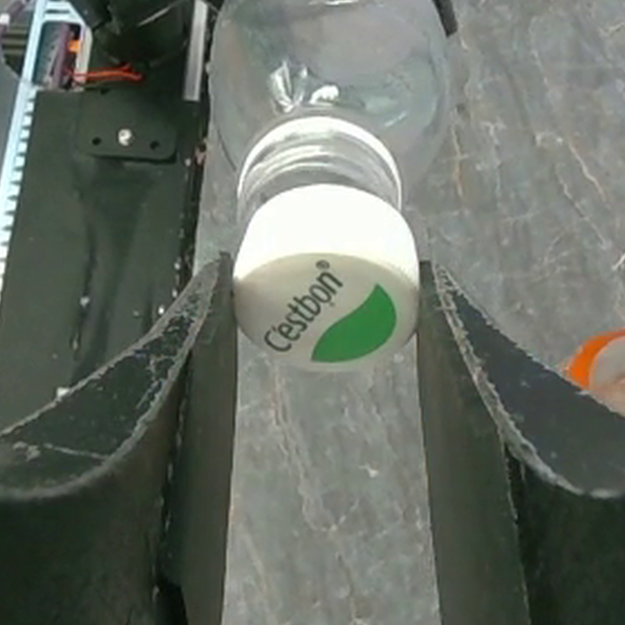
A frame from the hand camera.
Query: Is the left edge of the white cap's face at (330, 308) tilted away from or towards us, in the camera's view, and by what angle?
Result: 2 deg away from us.
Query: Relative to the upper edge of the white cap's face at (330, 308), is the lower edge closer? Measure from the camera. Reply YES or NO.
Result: NO
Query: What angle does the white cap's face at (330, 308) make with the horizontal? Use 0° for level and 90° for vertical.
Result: 59 deg.
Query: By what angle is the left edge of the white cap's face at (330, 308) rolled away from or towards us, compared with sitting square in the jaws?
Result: 1 deg away from us.
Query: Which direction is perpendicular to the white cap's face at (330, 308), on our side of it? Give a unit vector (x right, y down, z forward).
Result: x=-0.04, y=0.70, z=-0.71
